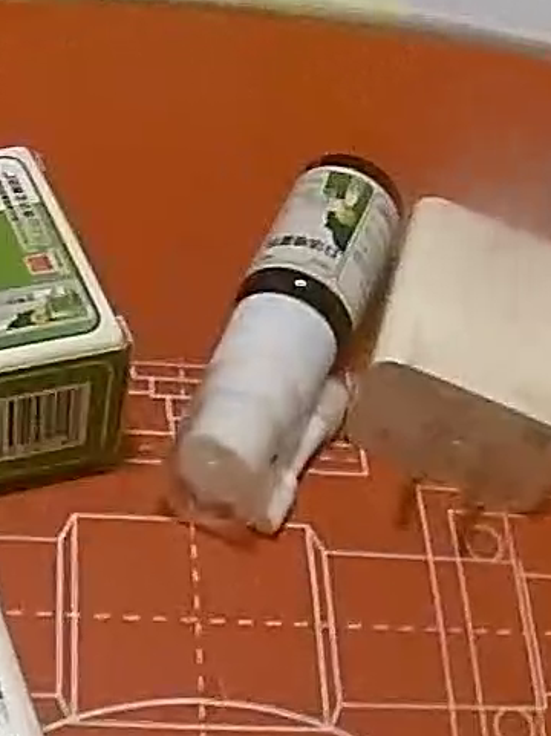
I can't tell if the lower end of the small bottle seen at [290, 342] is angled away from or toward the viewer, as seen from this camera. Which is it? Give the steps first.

Ends: lower [206, 521]; upper [369, 163]
Axis, upper to lower (right, down, forward): (-0.36, 0.75, -0.56)
Result: toward the viewer

